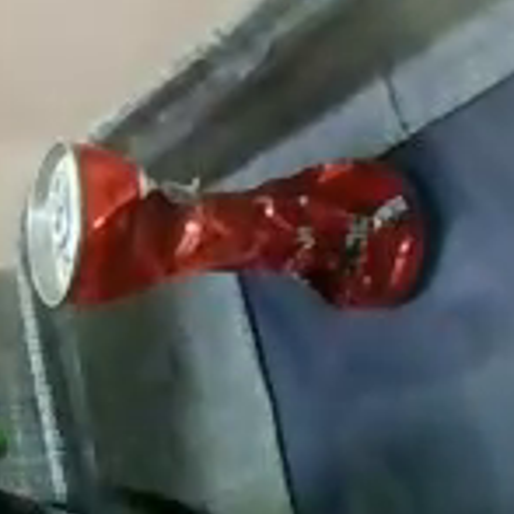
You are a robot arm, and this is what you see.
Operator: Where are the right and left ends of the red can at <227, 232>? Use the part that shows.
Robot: <429, 236> and <25, 234>
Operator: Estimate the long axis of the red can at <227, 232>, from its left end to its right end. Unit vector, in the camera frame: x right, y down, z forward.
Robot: [0.87, 0.00, 0.50]
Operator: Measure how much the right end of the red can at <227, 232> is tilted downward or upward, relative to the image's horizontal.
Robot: 0°
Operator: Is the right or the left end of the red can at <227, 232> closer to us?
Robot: left
